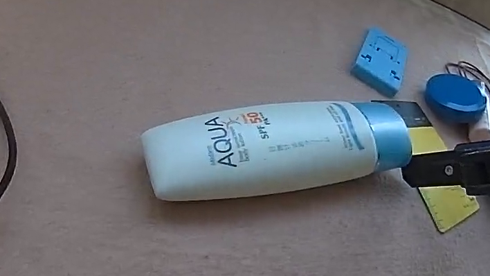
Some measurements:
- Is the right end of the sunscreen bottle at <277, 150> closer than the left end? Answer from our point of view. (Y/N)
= N
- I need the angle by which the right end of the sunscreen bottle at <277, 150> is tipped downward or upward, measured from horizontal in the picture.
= 8 degrees upward
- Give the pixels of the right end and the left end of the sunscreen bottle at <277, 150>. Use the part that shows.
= <410, 134> and <145, 170>
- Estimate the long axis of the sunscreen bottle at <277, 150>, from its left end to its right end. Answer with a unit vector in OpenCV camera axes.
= (0.92, -0.12, 0.36)
